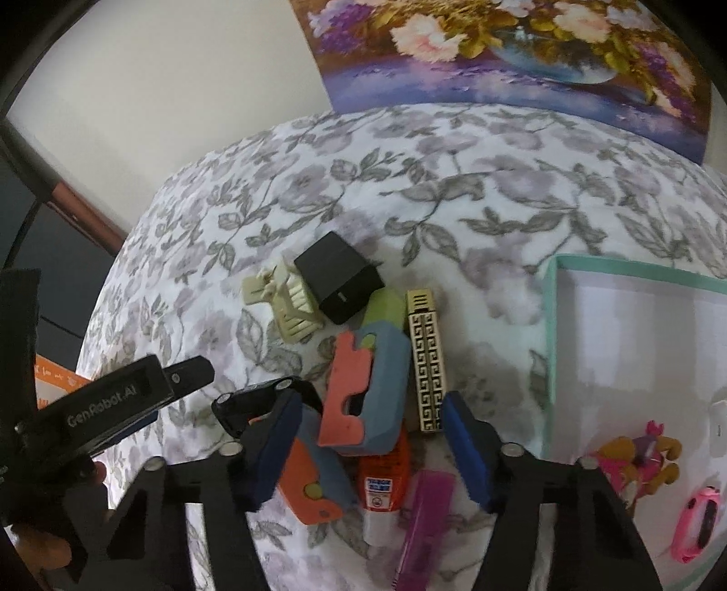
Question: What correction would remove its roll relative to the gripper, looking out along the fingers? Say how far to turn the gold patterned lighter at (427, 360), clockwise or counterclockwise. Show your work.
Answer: Ends: upper (419, 288); lower (433, 433)
Axis, lower to upper (right, down, forward): [-0.02, -0.87, 0.49]
Fingers: [0.02, -0.17, 0.99]
Result: turn it clockwise by 2°

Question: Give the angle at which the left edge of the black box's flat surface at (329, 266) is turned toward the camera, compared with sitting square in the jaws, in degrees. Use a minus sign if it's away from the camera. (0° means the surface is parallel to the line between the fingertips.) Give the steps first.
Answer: Normal (right, down, forward): [-0.36, -0.51, -0.79]
Line between the fingertips: [1.00, 0.00, -0.01]
Result: -20

